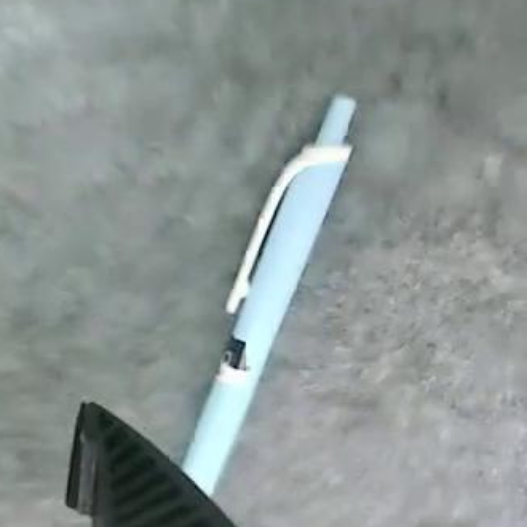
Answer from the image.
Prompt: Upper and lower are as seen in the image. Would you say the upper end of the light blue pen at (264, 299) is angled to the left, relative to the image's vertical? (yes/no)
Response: no

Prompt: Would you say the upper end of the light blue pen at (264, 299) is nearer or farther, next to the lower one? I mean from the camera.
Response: nearer

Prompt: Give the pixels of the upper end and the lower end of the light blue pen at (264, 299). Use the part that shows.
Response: (338, 94) and (195, 489)

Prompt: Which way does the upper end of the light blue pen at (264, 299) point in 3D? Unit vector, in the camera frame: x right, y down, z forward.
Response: x=0.30, y=-0.92, z=-0.27

